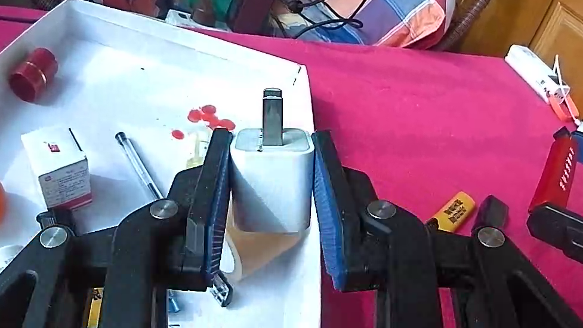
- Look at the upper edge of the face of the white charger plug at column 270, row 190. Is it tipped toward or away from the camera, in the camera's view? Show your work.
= Normal (right, down, forward): [0.05, 0.34, -0.94]
Result: toward
